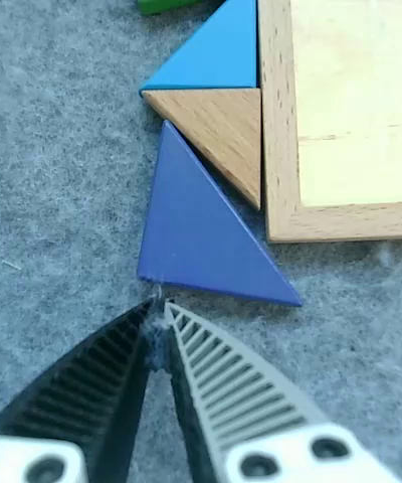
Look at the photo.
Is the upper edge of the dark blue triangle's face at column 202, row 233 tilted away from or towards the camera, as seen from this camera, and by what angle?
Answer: 6° away
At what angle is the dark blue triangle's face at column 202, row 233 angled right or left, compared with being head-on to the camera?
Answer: 2° left
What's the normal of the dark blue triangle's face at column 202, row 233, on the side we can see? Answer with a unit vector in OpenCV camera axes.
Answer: x=-0.04, y=-0.08, z=-1.00
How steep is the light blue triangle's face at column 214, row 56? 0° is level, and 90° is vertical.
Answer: 1°
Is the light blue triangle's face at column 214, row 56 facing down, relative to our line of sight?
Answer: no
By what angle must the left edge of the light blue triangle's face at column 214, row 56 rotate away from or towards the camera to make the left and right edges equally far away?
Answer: turn it 2° towards the camera
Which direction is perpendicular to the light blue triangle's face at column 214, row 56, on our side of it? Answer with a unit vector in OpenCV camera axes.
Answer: x=-0.06, y=-0.09, z=-0.99
